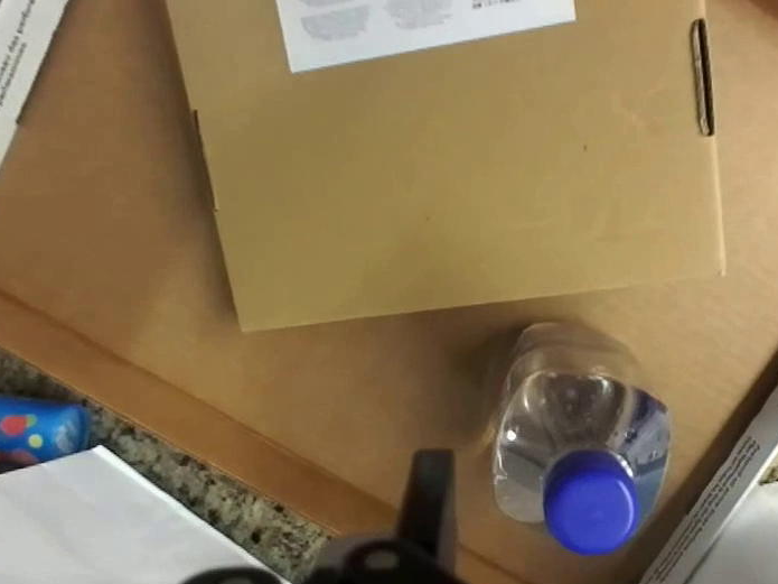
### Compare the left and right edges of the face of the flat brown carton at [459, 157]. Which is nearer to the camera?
The right edge

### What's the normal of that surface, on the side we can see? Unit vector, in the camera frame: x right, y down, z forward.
[-0.33, 0.14, -0.93]

